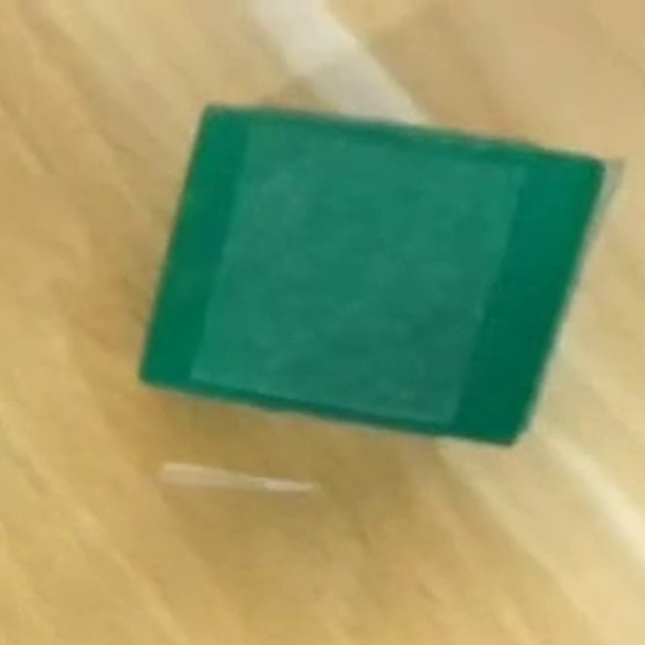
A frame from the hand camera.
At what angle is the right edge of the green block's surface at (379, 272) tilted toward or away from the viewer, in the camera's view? 2 deg toward
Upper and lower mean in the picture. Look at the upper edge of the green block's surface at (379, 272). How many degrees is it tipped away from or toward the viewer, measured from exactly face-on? 3 deg toward
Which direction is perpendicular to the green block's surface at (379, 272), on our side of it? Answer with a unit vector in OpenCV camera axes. (-0.06, 0.08, -1.00)
